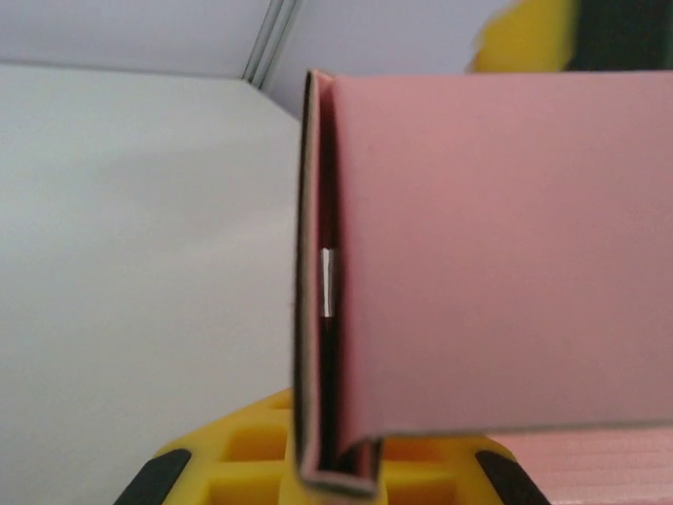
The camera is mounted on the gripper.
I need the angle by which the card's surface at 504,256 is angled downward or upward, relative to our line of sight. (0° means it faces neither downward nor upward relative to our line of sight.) upward by 28°
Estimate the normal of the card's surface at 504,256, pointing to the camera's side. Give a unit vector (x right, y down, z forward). [-0.01, -0.45, -0.89]
